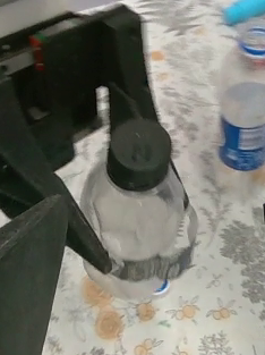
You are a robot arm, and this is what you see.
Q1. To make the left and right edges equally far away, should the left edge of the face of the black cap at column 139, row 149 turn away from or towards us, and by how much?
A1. 0°.

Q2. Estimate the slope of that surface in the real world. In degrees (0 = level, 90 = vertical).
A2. 7°.

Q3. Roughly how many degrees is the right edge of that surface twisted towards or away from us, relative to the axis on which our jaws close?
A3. Away from us by 4°.

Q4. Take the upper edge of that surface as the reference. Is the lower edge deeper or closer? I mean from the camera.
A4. Closer.

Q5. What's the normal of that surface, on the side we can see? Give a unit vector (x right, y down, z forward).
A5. (-0.01, -0.49, -0.87)

